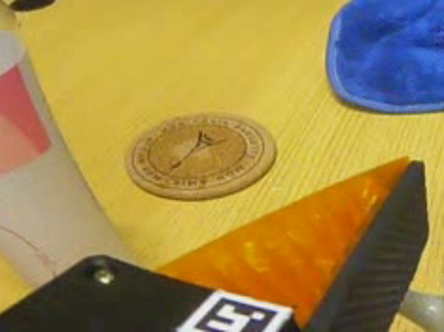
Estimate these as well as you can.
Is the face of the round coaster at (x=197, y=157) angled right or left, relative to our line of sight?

left

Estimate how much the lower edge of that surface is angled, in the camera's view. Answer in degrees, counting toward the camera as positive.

54

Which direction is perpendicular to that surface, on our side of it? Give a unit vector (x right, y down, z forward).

(-0.26, -0.76, -0.59)

